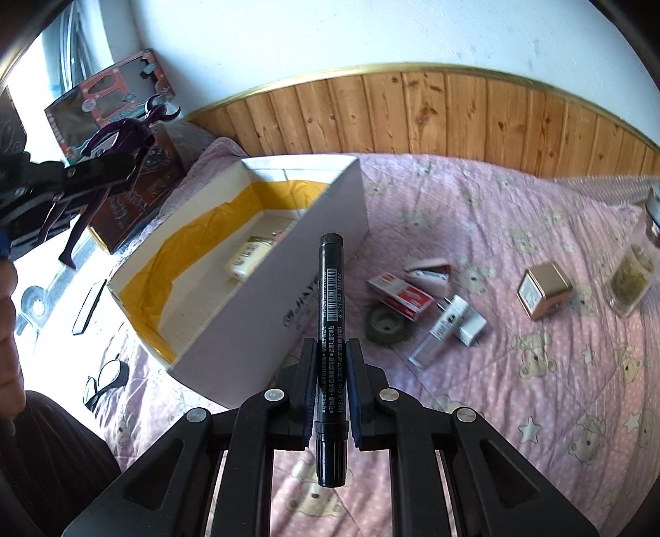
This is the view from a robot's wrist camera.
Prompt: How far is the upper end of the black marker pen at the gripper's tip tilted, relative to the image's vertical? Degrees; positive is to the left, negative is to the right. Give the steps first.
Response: Ends: upper <330, 232>; lower <332, 487>
Result: 0

